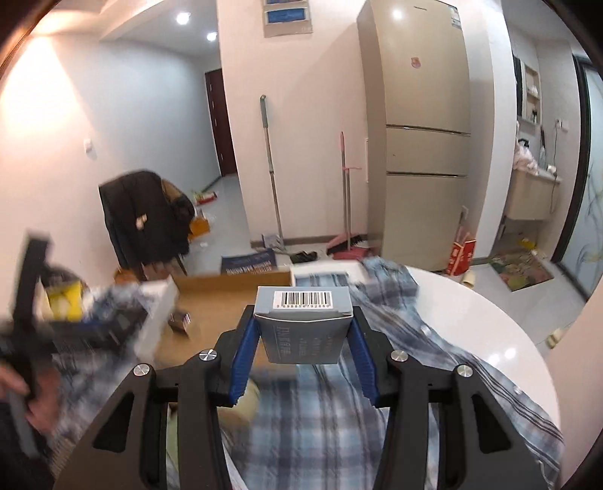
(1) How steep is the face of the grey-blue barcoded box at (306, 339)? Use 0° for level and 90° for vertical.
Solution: 88 degrees
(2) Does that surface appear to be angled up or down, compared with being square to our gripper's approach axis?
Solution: Down
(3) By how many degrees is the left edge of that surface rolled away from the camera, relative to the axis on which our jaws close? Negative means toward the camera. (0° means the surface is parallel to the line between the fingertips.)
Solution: 2
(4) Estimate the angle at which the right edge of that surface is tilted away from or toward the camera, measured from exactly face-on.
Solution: Toward the camera by 1 degree
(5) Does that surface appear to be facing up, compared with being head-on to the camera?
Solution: Nope
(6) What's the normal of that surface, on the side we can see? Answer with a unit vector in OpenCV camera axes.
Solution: (-0.03, 0.57, -0.82)
